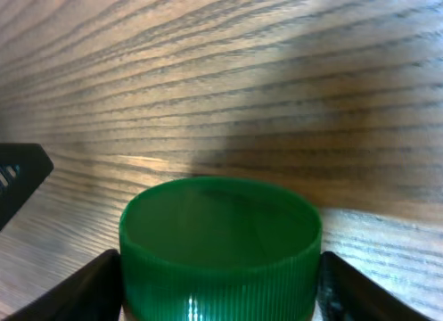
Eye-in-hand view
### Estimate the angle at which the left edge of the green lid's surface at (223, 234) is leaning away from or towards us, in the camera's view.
3 degrees towards

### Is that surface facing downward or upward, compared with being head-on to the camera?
up

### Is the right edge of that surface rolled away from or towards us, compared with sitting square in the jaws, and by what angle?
2 degrees away

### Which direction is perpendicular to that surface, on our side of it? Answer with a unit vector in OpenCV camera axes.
[0.03, -0.93, -0.37]

